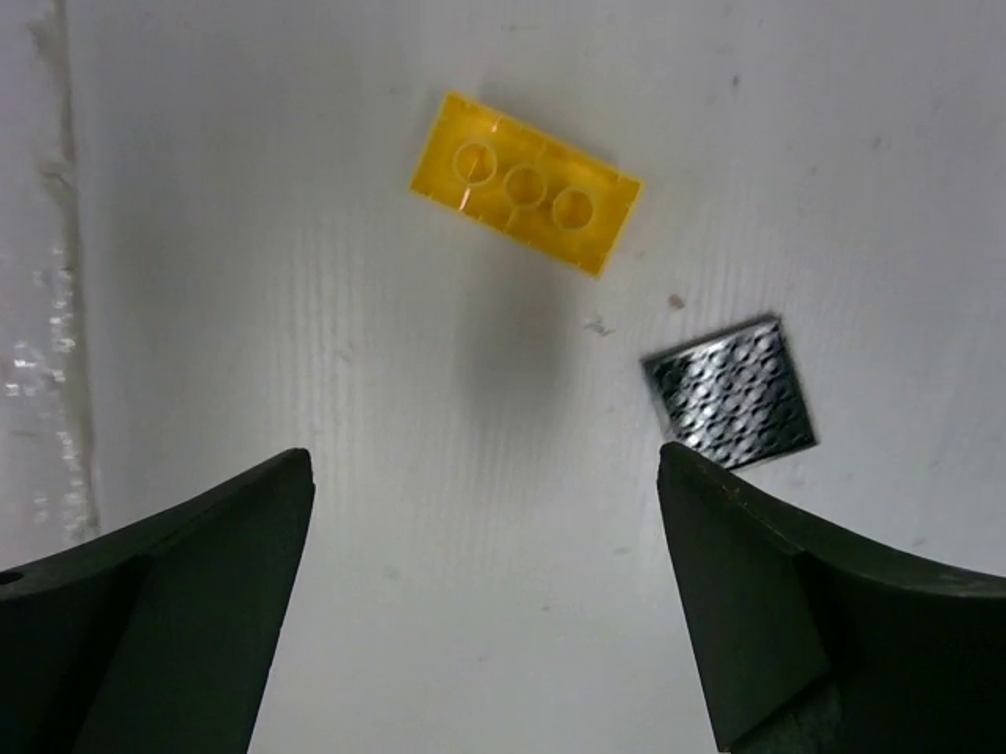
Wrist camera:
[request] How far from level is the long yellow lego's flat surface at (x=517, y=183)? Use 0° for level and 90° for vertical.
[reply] 4°
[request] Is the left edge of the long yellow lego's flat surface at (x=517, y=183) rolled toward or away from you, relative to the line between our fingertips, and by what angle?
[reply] 6° away
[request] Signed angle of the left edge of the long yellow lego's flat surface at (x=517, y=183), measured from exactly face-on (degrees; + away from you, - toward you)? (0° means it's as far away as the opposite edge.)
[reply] 5
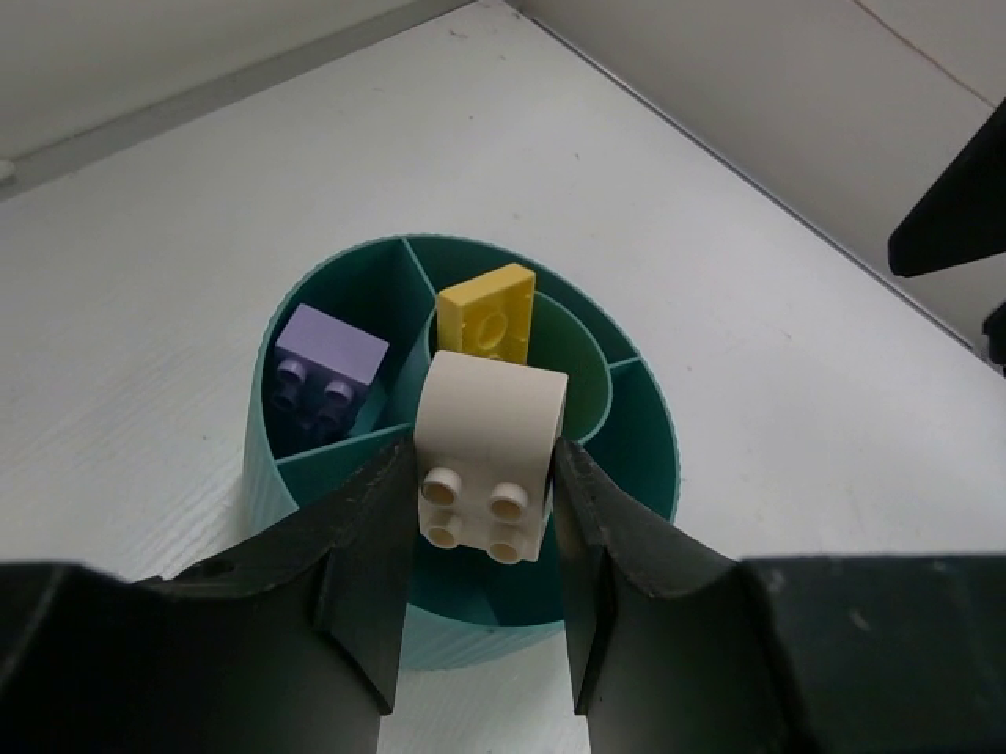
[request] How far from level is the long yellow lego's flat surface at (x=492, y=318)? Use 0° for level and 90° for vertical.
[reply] 67°
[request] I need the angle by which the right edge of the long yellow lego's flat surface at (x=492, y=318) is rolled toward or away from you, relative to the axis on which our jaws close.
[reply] 45° away
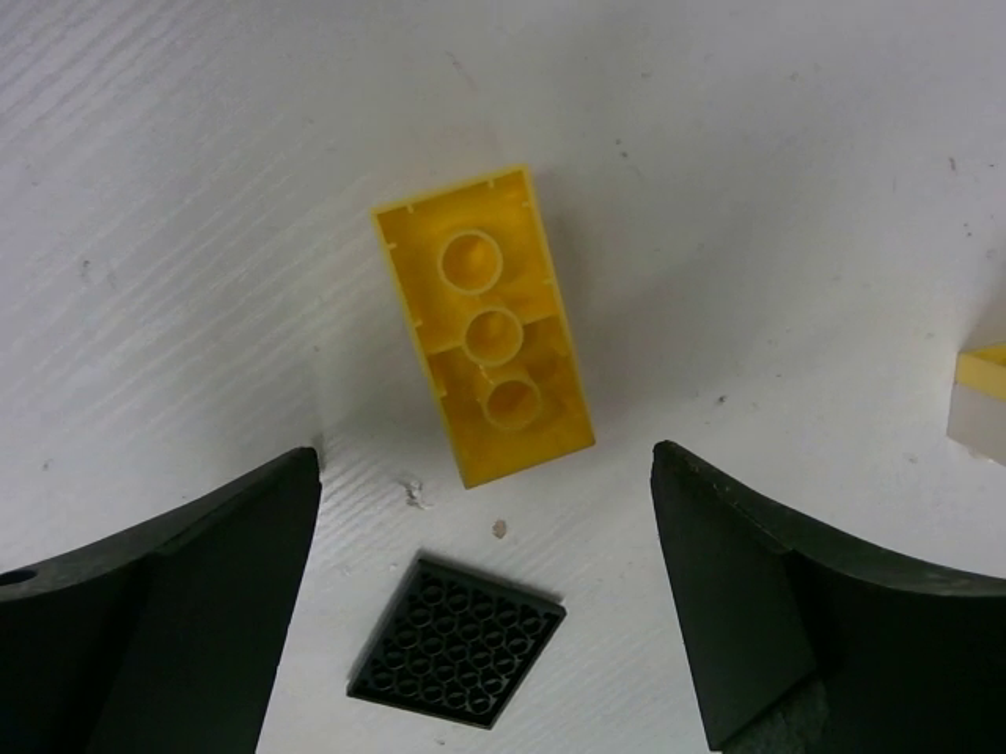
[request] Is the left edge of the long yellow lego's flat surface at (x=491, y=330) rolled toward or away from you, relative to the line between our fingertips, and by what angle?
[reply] 9° toward
